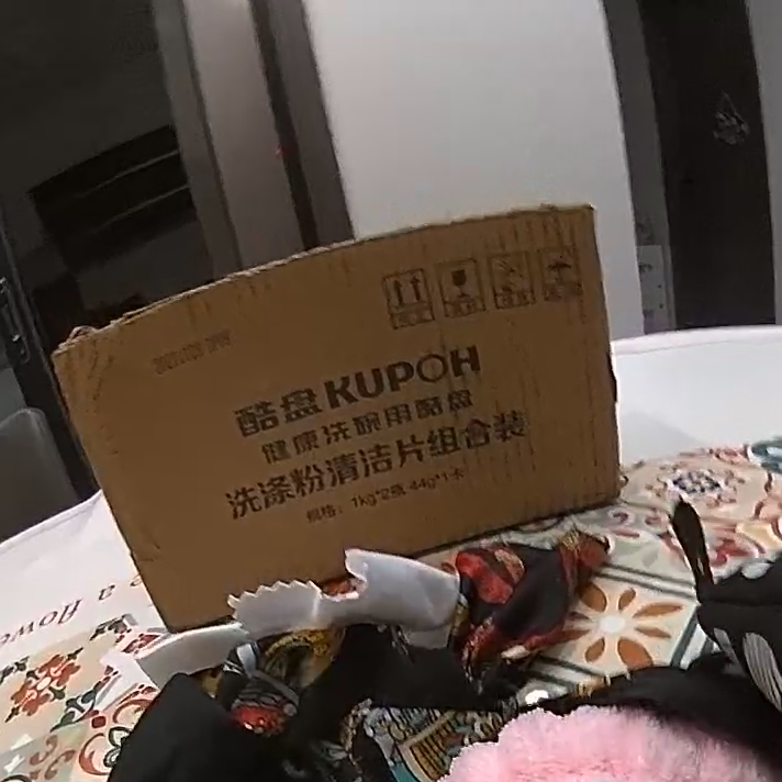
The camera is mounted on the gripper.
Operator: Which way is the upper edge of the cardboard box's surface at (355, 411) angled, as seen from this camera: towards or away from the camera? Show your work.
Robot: Normal (right, down, forward): (0.15, 0.23, -0.96)
Result: Towards
